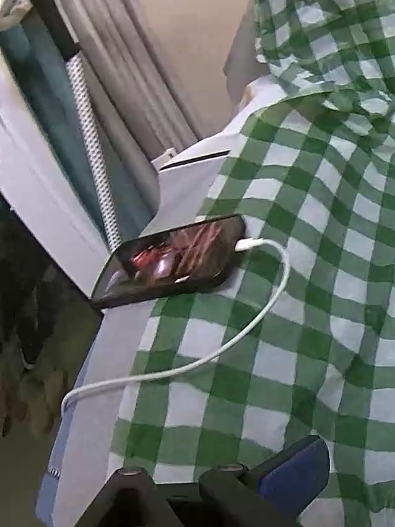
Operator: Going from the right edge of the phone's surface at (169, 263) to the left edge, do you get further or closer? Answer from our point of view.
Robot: further
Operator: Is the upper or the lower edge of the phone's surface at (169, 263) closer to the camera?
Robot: the lower edge
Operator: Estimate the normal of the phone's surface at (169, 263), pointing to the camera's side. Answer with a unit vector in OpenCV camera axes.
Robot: x=-0.48, y=-0.68, z=-0.55
